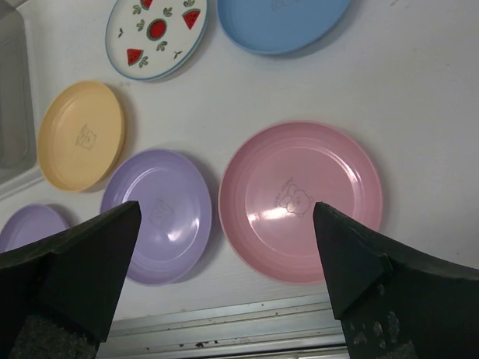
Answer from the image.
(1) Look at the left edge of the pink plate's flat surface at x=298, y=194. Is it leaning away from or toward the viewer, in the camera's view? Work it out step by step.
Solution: Normal (right, down, forward): x=-0.35, y=-0.11, z=-0.93
Result: away
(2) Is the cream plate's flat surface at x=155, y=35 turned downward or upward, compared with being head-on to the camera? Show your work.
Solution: Normal (right, down, forward): x=-0.36, y=-0.13, z=-0.92
Result: up
